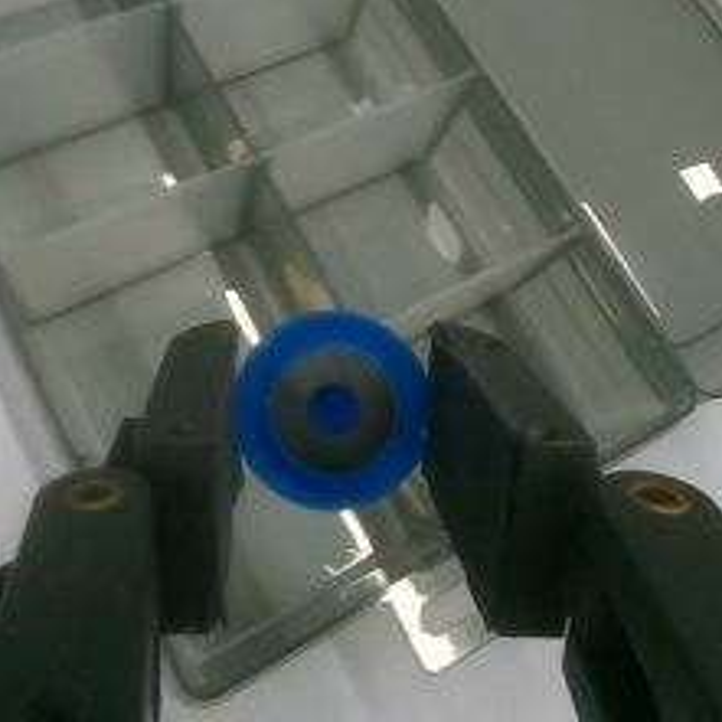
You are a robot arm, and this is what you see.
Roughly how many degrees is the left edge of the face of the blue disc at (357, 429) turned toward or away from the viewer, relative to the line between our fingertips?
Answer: 2 degrees away from the viewer
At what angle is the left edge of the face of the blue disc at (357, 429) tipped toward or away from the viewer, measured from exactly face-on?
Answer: 6 degrees toward the viewer
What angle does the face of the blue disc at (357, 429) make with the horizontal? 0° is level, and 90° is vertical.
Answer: 20 degrees
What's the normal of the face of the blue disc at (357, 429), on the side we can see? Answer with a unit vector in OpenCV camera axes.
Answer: [0.11, 0.06, -0.99]
